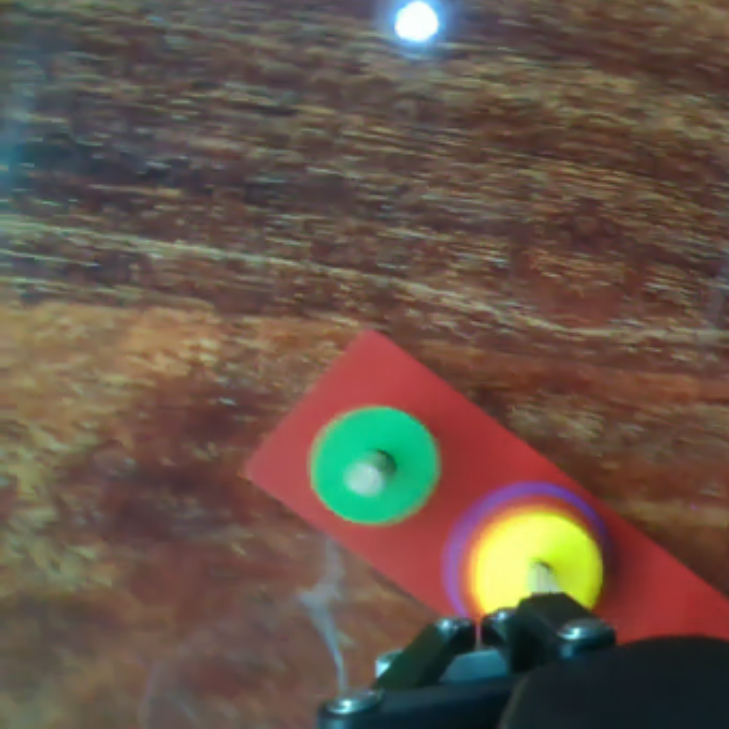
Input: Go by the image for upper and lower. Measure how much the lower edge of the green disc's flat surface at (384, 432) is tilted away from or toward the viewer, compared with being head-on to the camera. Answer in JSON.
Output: {"direction": "away", "degrees": 4}
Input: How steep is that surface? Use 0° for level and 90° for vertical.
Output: 1°
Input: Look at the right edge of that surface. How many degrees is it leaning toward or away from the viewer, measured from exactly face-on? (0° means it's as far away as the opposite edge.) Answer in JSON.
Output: {"direction": "toward", "degrees": 3}
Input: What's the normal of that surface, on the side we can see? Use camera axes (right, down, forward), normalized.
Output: (-0.06, 0.00, -1.00)
